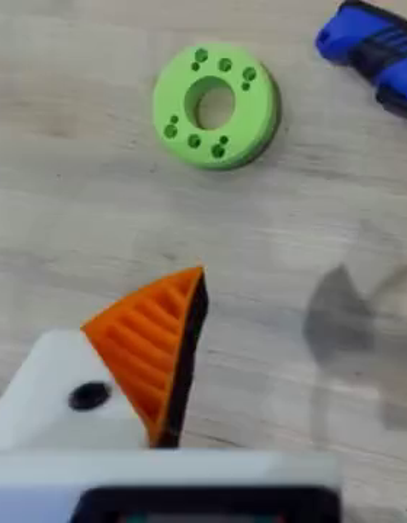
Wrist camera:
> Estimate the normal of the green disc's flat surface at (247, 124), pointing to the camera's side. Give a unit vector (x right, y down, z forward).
x=-0.39, y=-0.02, z=-0.92
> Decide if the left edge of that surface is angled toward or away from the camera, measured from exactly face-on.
Away
